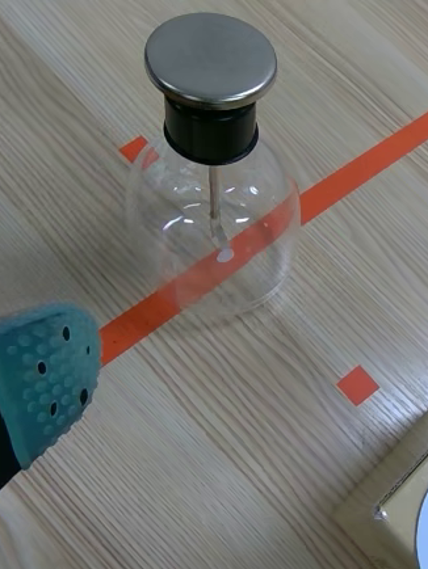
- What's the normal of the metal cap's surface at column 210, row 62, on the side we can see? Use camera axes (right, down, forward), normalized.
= x=-0.06, y=-0.46, z=-0.89
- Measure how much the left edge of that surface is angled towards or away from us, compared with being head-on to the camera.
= 2 degrees away
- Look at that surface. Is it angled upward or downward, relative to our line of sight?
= Up
